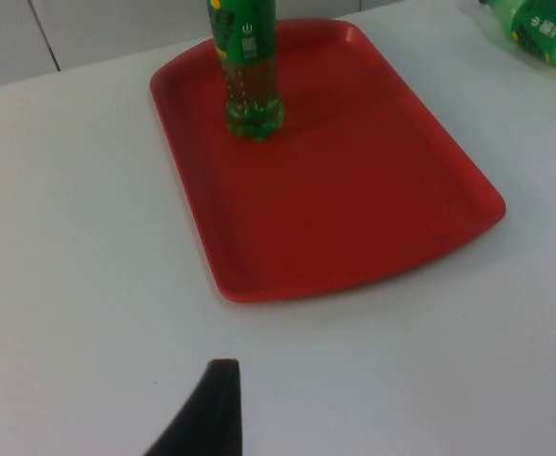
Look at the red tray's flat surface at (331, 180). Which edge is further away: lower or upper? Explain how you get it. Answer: Normal (right, down, forward): [-0.06, -0.65, -0.76]
Result: the upper edge
